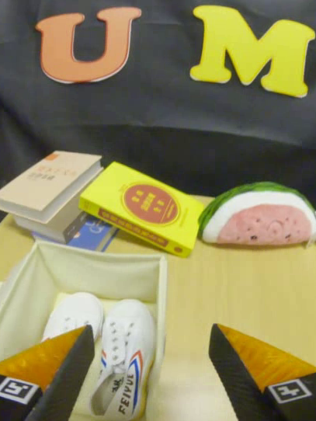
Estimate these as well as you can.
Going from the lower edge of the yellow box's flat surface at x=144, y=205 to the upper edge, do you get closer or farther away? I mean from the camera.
farther away
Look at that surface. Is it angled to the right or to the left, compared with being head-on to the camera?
to the right
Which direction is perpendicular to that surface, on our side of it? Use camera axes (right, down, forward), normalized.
x=0.32, y=-0.65, z=-0.69
